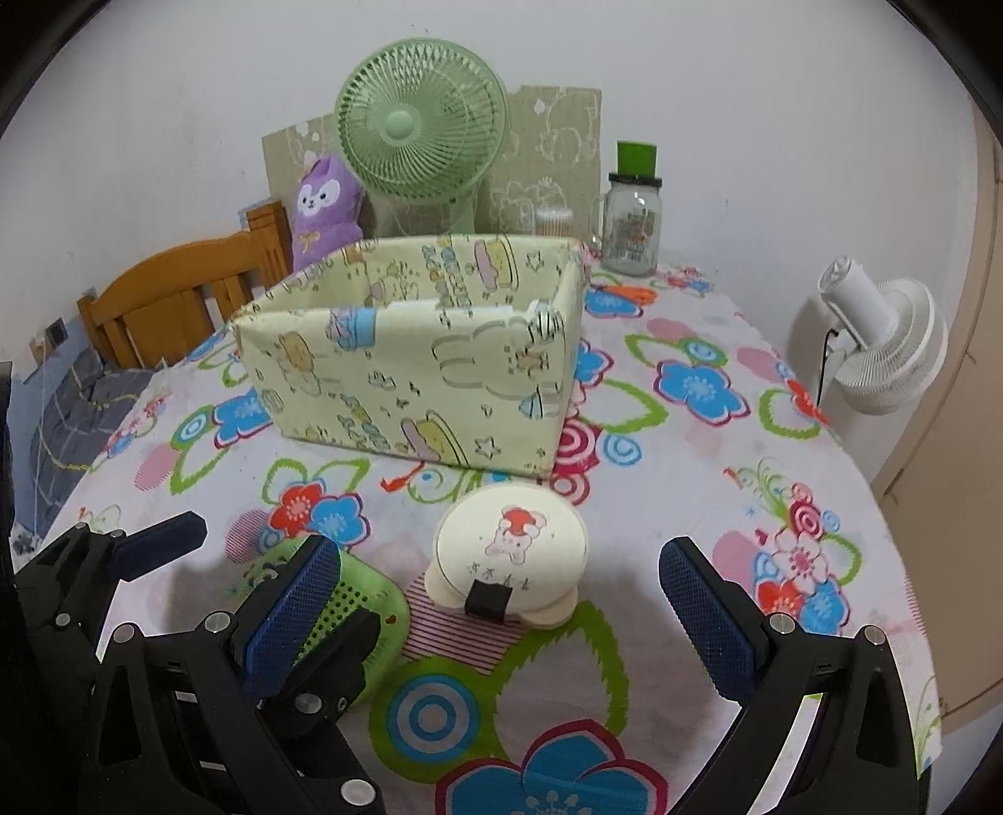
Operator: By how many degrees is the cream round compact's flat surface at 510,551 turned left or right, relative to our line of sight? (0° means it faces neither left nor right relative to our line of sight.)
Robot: Left by 1 degree.
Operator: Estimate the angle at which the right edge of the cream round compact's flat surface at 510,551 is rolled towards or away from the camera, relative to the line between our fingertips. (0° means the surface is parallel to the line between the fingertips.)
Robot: Towards the camera by 2 degrees.
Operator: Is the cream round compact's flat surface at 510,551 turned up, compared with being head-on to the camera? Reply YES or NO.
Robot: YES
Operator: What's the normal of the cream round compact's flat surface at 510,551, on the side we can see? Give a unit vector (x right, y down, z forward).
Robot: [-0.03, -0.77, -0.63]
